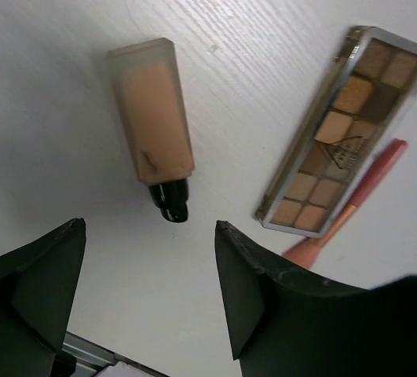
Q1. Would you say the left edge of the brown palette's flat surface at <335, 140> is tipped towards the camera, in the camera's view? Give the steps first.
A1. Normal (right, down, forward): (0.23, 0.49, -0.84)
Result: Yep

